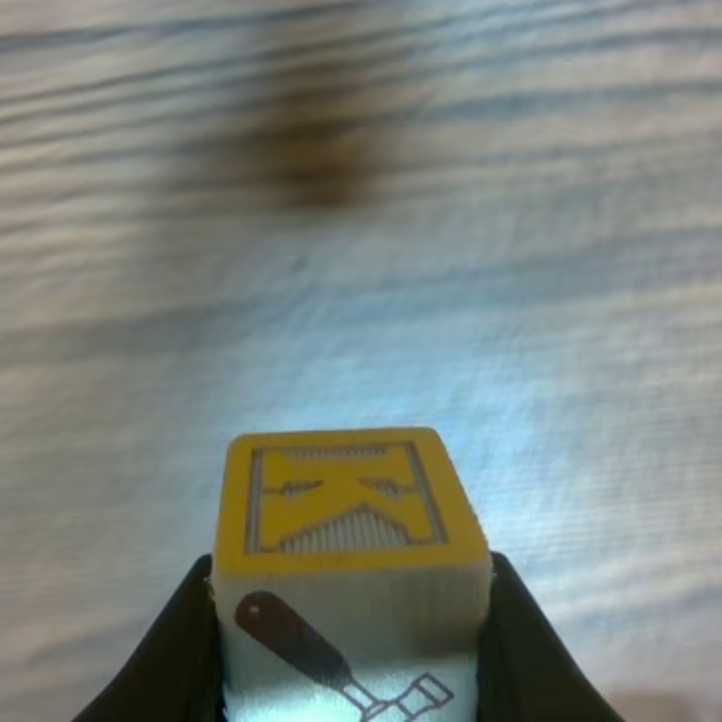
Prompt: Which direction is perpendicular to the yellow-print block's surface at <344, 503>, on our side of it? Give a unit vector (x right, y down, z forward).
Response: x=0.01, y=-0.88, z=-0.47

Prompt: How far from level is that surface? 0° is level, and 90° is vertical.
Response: 88 degrees.

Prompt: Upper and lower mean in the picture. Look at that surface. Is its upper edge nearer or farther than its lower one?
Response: Farther.

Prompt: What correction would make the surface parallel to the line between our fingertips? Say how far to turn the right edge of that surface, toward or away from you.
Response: Turn it 1 degree away from me.

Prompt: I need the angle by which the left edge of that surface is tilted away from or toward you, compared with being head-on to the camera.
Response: 0 degrees.

